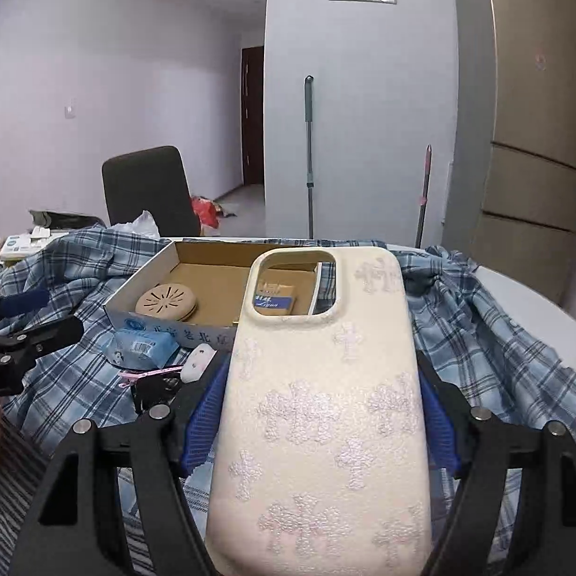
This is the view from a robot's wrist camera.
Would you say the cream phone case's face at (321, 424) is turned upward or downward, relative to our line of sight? upward
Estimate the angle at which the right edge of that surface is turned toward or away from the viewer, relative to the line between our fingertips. 5 degrees toward the viewer
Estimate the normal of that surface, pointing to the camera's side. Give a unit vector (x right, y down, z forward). (-0.15, -0.66, -0.74)
